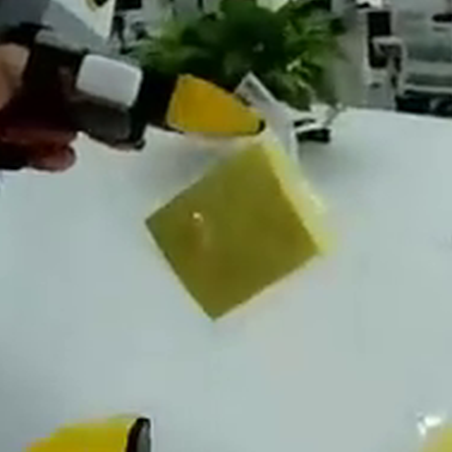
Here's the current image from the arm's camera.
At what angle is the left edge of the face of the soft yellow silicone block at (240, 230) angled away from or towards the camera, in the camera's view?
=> 17° away from the camera
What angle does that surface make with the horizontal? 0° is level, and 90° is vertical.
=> 70°
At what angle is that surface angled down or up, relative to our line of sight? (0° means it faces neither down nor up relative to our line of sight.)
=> 6° down
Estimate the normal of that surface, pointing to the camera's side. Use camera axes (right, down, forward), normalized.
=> [-0.32, 0.09, -0.94]
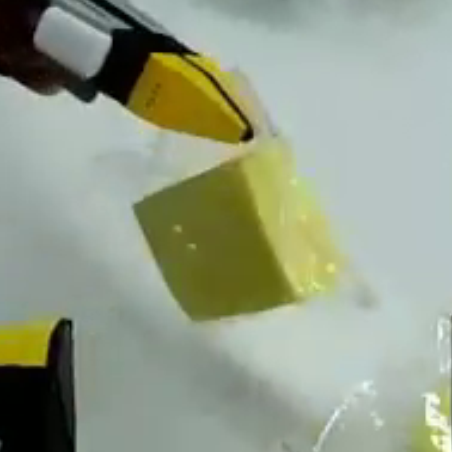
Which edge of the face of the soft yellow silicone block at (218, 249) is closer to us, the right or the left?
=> The right edge
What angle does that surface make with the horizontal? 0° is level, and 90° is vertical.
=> 63°
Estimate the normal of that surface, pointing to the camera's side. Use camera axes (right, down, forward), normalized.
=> [-0.59, 0.26, -0.77]
